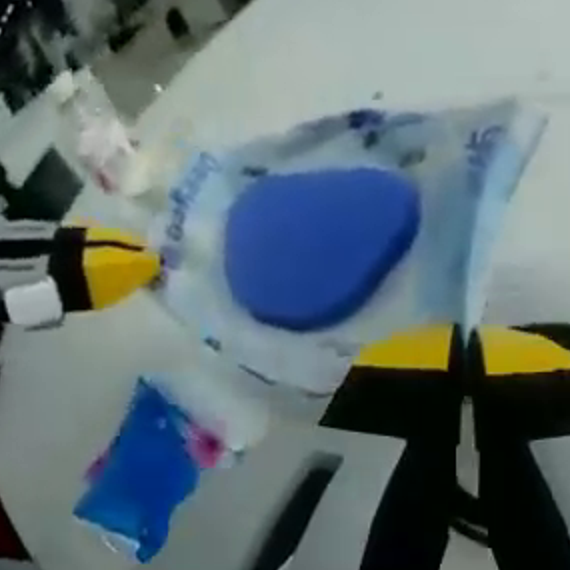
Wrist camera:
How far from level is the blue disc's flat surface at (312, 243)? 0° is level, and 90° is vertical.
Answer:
11°
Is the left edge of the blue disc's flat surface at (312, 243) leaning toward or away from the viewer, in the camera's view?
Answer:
away from the viewer
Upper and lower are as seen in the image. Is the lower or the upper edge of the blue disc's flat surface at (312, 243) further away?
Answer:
the upper edge
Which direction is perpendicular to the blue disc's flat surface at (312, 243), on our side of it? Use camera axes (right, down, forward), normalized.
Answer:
[-0.67, -0.35, -0.66]
